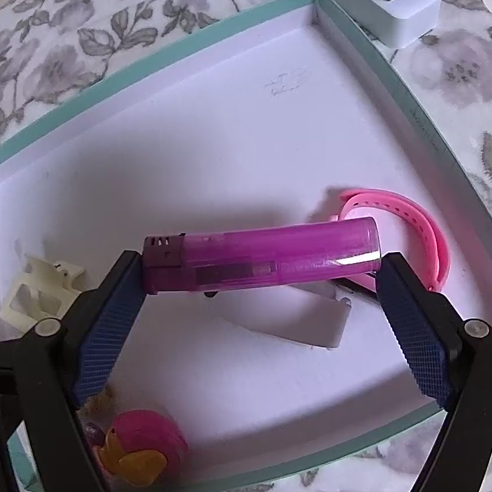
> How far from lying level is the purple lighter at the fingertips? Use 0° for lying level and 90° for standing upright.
9°
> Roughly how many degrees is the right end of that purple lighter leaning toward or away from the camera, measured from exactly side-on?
0°
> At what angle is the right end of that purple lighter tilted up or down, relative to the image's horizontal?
6° up
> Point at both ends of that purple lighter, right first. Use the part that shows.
(379, 242) and (141, 268)
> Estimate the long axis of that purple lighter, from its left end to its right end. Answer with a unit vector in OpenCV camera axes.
x=0.99, y=-0.10, z=-0.03
